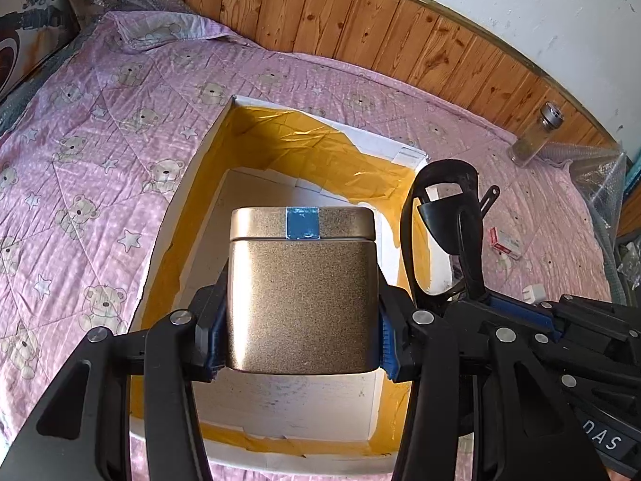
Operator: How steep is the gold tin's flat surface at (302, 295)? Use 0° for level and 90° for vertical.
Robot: 22 deg
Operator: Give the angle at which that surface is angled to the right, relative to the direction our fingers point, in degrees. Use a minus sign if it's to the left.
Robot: 0
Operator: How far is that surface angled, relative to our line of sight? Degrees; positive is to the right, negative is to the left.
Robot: 1
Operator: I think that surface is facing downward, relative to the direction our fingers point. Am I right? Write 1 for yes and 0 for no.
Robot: 0
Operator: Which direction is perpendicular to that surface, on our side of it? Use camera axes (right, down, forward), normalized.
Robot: [0.08, -0.16, -0.98]
